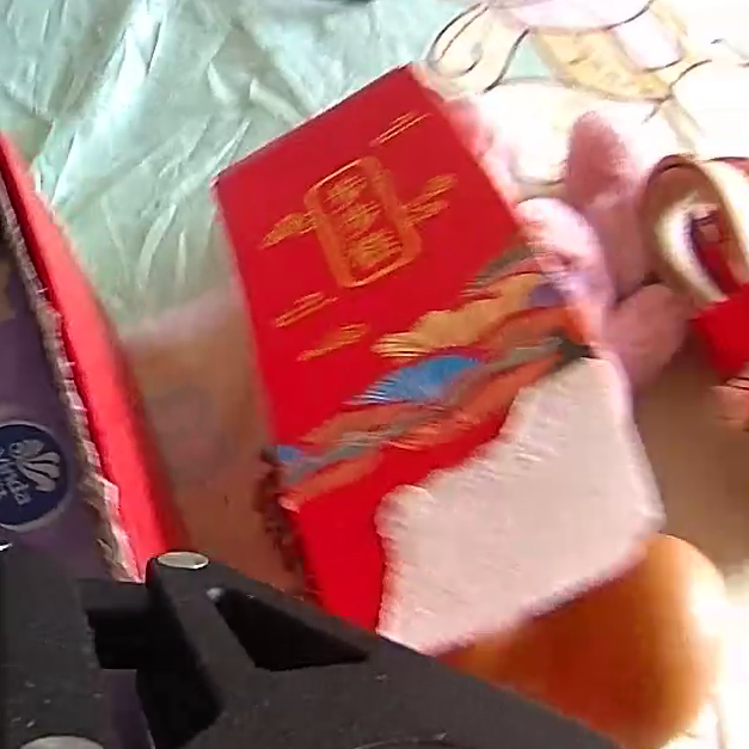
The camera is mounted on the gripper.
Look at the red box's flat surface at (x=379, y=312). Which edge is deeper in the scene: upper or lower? The upper edge.
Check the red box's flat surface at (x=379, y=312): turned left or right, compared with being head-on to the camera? Left.
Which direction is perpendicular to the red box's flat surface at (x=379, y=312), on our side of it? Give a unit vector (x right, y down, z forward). [-0.30, -0.56, -0.77]
